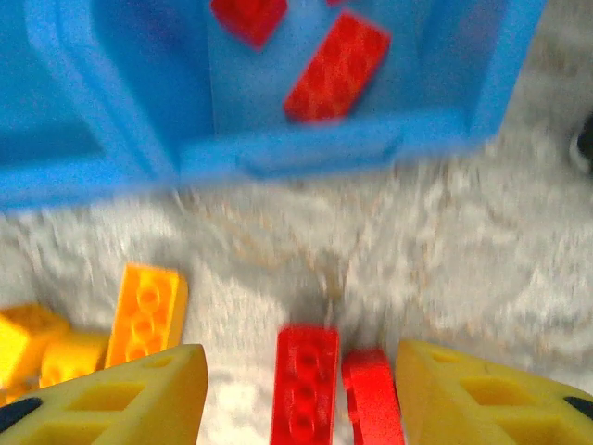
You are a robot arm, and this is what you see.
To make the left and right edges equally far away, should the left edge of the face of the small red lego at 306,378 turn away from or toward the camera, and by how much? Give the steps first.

Normal (right, down, forward): [-0.13, -0.10, -0.99]
Result: Turn it 6° toward the camera.

